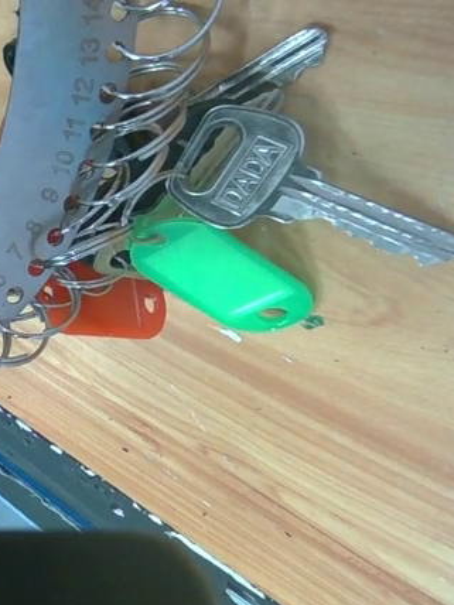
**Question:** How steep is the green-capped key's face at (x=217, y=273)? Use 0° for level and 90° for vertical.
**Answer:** 32°.

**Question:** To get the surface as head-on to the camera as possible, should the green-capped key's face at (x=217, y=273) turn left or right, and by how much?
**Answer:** Turn it 3° left.

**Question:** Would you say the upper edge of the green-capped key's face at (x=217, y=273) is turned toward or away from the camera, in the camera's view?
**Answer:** Toward.

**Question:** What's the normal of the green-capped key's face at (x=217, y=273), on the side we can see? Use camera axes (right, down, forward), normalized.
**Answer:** [0.04, 0.72, -0.70]

